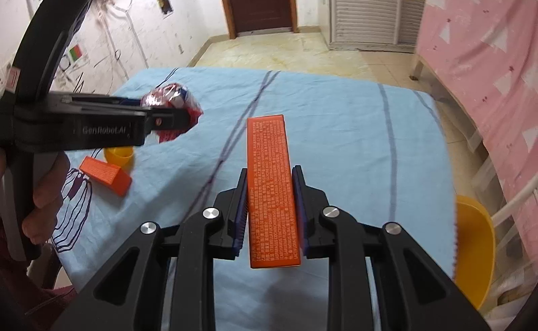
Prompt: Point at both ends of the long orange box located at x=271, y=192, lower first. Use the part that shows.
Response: x=276, y=268 and x=265, y=115

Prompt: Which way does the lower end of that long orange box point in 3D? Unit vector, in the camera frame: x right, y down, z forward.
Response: (0.06, 0.87, -0.49)

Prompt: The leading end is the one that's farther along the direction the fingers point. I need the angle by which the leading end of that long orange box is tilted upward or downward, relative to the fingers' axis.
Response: 34° up.

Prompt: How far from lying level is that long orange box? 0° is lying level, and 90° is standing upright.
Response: 6°.

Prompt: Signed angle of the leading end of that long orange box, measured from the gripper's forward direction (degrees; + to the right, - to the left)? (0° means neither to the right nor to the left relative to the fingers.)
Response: -4

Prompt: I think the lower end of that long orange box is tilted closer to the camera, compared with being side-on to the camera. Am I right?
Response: Yes.

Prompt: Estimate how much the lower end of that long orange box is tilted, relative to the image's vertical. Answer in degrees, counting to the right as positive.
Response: 4

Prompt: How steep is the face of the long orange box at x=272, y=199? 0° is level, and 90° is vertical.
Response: 6°.

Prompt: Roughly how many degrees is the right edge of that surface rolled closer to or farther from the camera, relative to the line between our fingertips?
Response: 8° closer.

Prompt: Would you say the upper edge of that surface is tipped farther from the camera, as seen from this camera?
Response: Yes.

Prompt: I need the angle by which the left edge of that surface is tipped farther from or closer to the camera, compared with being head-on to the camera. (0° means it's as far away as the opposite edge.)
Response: 8° farther.

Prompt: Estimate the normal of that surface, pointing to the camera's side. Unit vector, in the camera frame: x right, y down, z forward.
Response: (-0.14, -0.48, -0.86)

